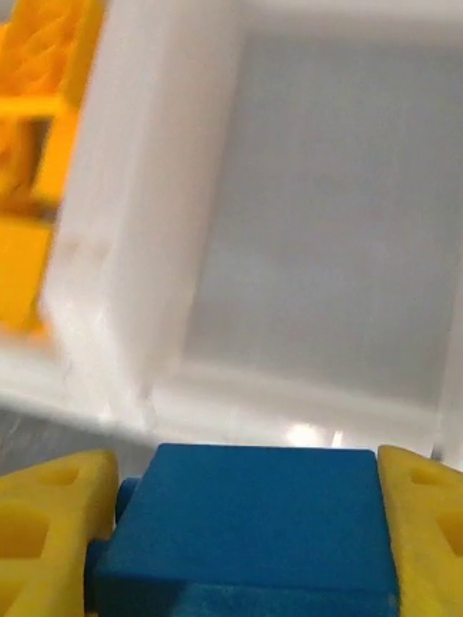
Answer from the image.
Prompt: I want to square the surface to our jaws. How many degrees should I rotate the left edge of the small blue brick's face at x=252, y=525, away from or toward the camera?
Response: turn it toward the camera by 1 degree

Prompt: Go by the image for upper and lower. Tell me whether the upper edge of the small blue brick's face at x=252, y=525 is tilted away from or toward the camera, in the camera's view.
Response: away from the camera

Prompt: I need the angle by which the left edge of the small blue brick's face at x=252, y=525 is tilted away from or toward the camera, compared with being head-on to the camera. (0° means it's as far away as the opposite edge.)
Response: away from the camera by 1 degree

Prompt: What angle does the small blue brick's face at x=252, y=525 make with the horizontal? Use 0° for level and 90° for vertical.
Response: 65 degrees

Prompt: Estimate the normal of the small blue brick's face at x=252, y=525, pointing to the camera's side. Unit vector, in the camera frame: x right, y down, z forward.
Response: [-0.02, -0.94, -0.34]

